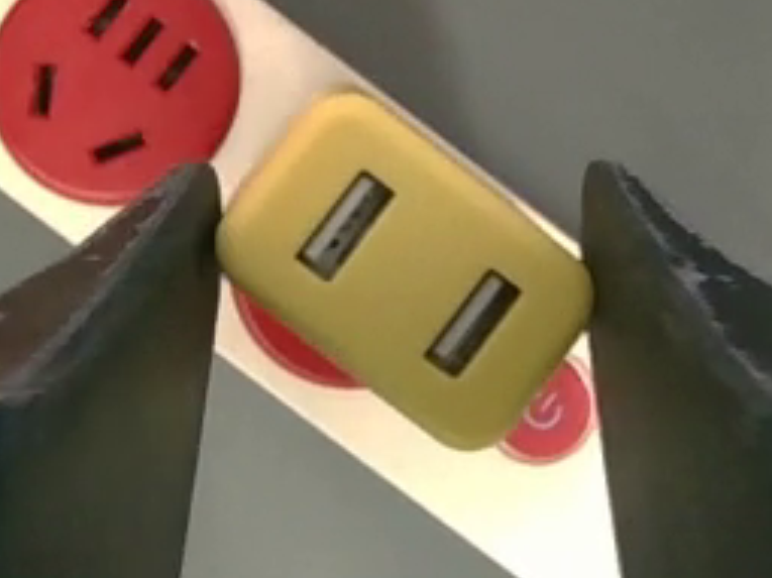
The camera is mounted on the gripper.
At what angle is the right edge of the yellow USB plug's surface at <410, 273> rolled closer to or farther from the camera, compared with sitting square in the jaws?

farther by 2 degrees

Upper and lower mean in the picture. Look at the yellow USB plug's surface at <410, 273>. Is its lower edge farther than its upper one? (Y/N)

Y

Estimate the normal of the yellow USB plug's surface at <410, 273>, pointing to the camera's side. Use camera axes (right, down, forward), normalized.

[0.01, 0.16, -0.99]

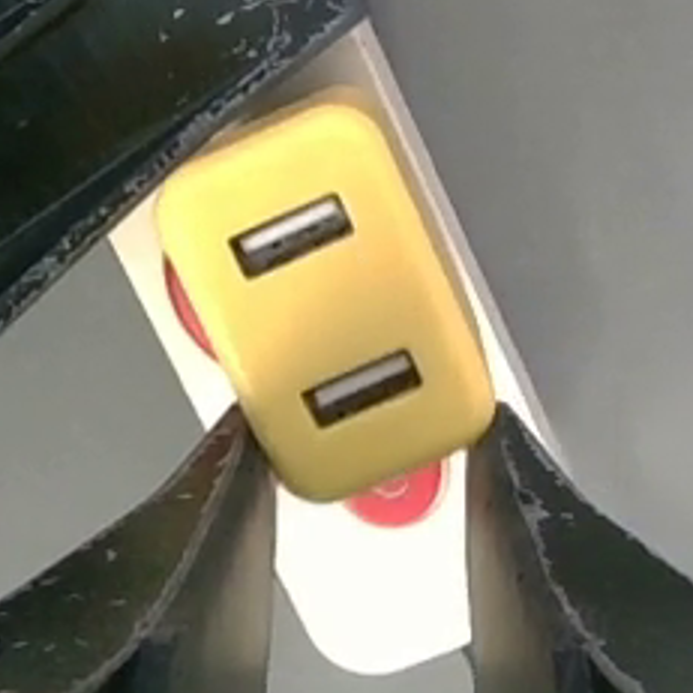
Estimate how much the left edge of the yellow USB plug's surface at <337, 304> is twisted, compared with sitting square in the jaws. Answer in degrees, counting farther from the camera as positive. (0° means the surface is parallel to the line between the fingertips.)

-3

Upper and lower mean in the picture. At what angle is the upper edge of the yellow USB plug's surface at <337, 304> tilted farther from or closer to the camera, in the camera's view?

closer by 10 degrees

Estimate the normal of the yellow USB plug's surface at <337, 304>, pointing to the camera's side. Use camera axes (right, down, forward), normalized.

[0.02, 0.21, -0.98]

